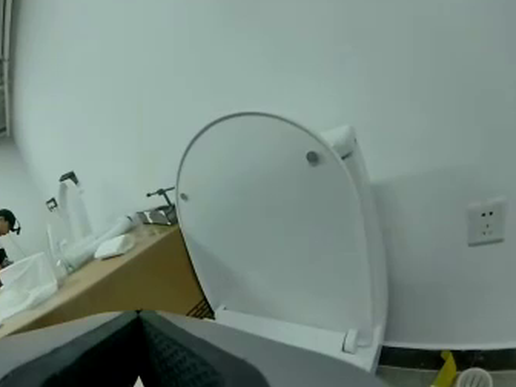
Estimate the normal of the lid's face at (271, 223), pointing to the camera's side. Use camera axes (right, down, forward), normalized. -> [-0.47, 0.29, -0.83]
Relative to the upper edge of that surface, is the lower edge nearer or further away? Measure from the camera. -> further away
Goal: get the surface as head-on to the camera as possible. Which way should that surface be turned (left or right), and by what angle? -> turn it 29 degrees right
